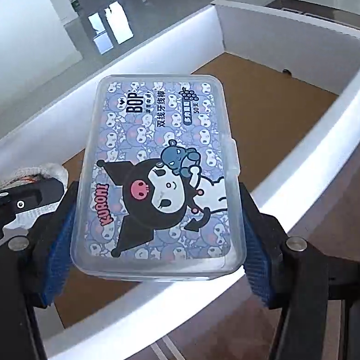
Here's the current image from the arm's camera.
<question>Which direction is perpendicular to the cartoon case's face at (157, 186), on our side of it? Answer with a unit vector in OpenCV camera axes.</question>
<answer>x=0.05, y=-0.40, z=-0.91</answer>
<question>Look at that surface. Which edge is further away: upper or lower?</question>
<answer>upper</answer>
